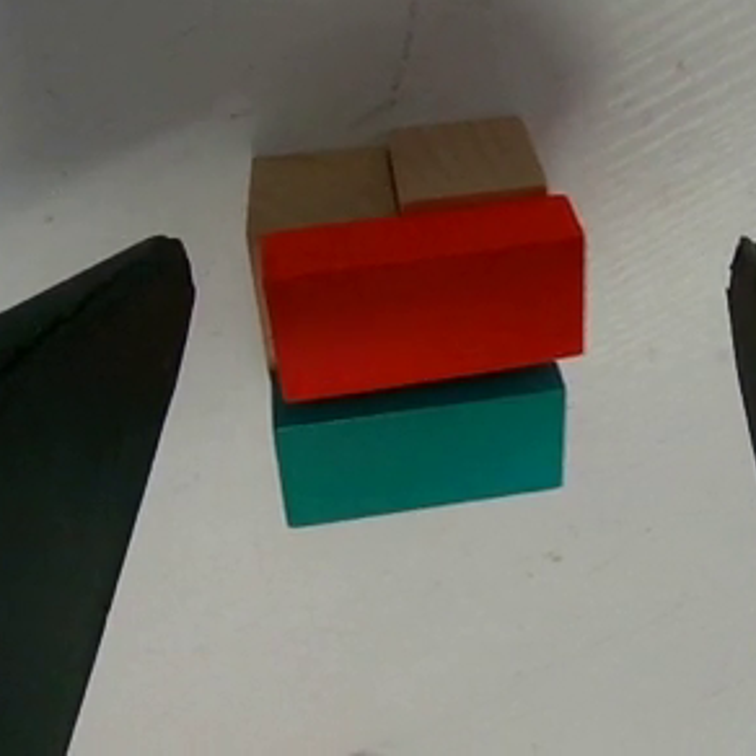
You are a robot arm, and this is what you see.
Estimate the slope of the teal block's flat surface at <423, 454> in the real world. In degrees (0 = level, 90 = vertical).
2°
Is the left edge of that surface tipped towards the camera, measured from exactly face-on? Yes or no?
Yes
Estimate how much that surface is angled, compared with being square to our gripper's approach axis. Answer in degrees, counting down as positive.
-23
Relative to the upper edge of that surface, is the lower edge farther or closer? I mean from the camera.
Farther
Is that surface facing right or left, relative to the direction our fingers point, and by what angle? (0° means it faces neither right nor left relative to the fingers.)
13° right
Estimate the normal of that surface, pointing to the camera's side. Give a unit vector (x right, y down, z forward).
x=0.10, y=0.64, z=-0.76
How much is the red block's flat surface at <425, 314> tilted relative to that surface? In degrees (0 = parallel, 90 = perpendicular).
3°
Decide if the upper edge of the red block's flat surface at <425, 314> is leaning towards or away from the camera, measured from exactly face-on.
Towards
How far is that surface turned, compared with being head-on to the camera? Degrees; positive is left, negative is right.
-9
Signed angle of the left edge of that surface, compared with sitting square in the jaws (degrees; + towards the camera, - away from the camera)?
12
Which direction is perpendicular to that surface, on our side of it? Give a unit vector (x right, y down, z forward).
x=0.10, y=0.60, z=-0.79
